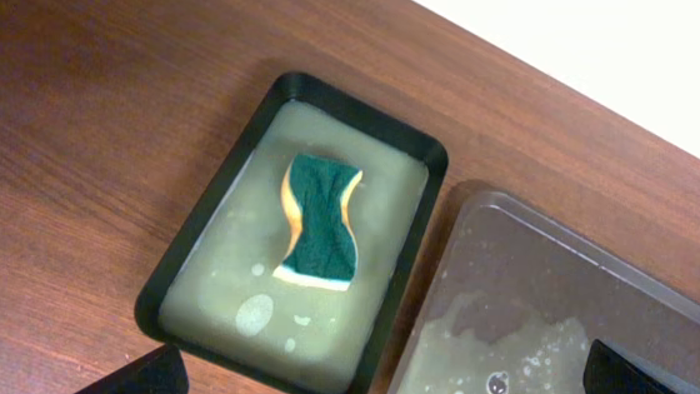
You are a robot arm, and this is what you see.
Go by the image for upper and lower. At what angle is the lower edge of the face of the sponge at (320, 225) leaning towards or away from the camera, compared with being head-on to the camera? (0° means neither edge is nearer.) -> 16° towards the camera
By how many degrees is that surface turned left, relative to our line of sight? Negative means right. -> -6
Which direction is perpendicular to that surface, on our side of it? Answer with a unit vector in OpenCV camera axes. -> (0.18, -0.34, -0.92)
